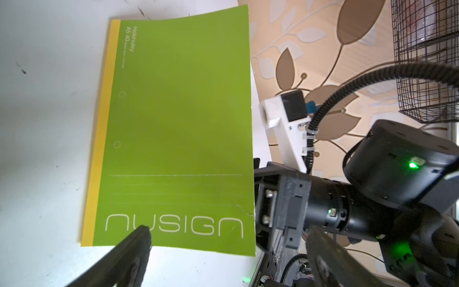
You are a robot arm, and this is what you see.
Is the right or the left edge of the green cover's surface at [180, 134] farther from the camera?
the left edge
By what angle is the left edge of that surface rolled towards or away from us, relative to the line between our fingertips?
8 degrees away from us
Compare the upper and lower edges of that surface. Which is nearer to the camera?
the lower edge
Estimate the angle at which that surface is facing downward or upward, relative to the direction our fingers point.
38 degrees upward
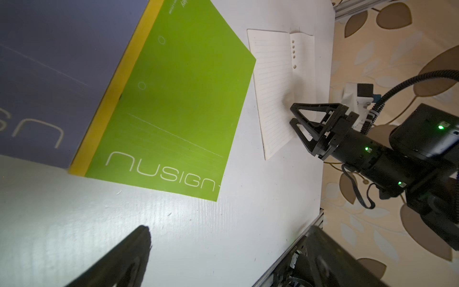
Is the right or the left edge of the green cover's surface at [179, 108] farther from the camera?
the right edge
